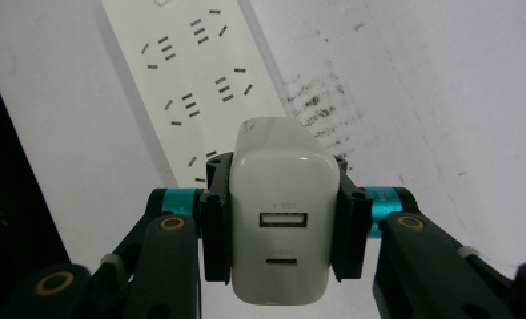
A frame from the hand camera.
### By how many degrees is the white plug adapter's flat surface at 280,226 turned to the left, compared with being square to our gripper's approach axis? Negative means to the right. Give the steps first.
Normal (right, down, forward): (0.04, 0.27, -0.96)
Fingers: (-0.07, -0.31, 0.95)
Result: 2

